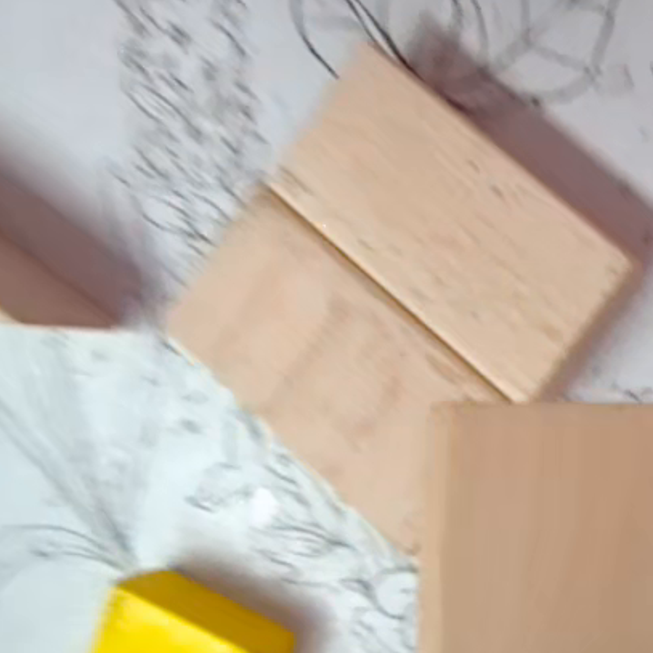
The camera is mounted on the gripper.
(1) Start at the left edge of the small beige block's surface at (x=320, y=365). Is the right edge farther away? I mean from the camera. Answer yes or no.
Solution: No.
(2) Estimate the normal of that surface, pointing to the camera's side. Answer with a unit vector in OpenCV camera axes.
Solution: x=-0.43, y=-0.06, z=-0.90
